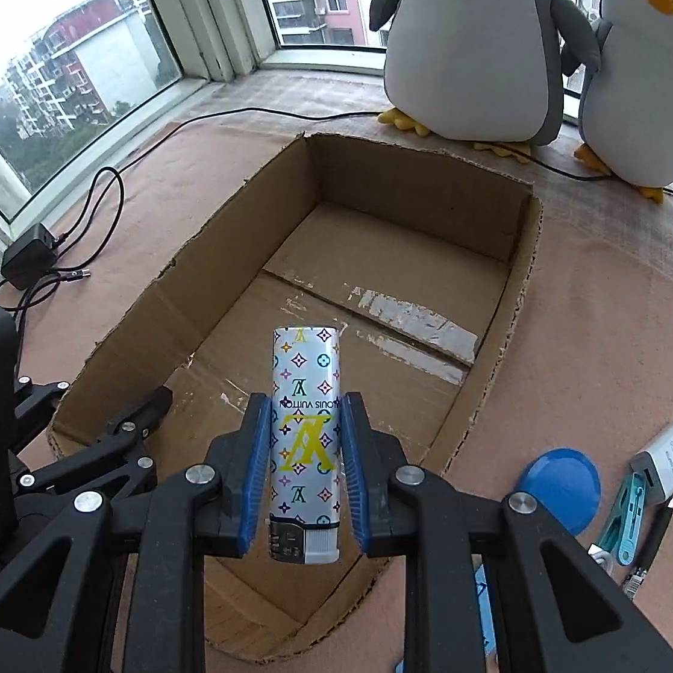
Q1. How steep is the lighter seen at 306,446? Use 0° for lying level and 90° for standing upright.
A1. 9 degrees

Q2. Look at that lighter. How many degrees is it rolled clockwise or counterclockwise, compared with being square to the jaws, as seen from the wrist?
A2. 0 degrees

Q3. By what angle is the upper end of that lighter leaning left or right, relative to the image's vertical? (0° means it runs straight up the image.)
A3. 0 degrees

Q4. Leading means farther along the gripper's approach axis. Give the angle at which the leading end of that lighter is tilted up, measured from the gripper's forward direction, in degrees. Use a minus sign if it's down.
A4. 51

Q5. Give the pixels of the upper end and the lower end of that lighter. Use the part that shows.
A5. 306,326 and 306,563

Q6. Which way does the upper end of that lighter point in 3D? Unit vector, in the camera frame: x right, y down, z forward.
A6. x=-0.03, y=-0.94, z=0.33

